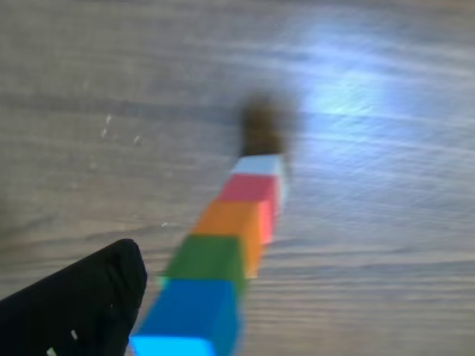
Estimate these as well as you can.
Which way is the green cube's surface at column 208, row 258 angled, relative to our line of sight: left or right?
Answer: Left.
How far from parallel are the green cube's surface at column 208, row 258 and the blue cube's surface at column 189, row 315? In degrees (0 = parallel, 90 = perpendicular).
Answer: 3°.
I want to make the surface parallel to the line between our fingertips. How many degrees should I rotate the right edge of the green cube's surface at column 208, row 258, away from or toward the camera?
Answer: Turn it 4° away from the camera.
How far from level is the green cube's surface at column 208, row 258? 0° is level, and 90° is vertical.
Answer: 88°.
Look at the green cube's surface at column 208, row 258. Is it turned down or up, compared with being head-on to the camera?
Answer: Up.
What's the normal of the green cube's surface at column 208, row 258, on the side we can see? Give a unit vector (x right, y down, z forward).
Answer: [-0.16, -0.85, -0.50]
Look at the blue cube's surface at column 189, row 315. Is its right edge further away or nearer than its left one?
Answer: Nearer.
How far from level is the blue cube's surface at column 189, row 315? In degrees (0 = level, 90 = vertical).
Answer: 90°.
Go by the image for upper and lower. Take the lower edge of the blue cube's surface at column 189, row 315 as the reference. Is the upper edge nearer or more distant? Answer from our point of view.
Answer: More distant.
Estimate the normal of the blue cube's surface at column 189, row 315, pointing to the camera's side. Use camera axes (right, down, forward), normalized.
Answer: [-0.13, -0.87, -0.47]
